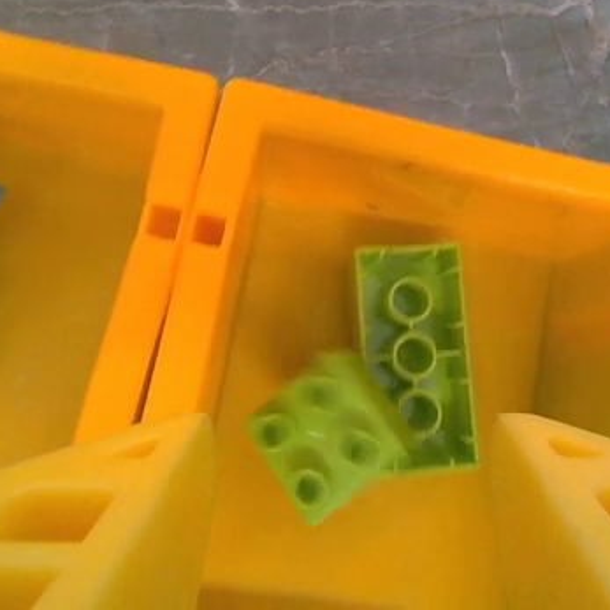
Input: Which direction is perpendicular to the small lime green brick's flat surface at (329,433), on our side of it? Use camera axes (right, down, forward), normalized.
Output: [-0.04, -0.17, -0.98]
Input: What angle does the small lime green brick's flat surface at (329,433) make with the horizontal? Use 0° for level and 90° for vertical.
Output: 8 degrees
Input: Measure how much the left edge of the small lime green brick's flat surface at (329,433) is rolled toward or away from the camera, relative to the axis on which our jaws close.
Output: Toward by 3 degrees
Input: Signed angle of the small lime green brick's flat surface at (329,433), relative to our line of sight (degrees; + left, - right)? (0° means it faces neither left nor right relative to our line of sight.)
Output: 0
